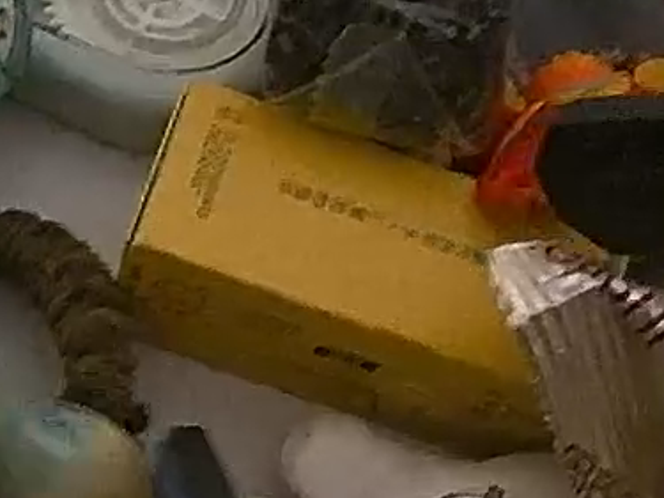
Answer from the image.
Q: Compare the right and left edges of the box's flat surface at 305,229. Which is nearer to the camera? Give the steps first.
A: Normal (right, down, forward): x=0.24, y=-0.41, z=-0.88
Result: Left.
